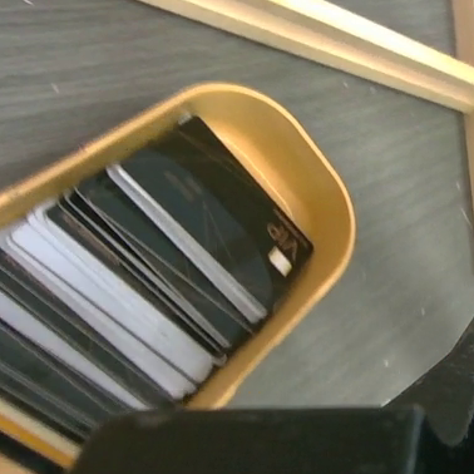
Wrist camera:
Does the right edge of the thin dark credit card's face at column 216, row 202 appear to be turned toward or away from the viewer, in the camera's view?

Away

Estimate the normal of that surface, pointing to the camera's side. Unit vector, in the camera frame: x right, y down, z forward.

(0.53, -0.26, -0.81)

